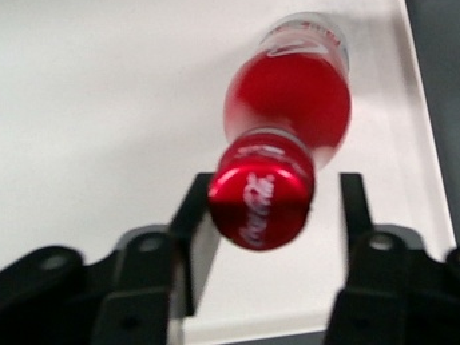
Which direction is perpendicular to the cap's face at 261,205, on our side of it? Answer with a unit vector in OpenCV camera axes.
x=-0.14, y=0.42, z=-0.90
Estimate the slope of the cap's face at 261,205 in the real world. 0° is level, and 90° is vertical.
5 degrees
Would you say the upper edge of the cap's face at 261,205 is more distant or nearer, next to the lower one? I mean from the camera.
nearer
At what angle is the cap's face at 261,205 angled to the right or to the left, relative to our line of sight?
left by 6 degrees
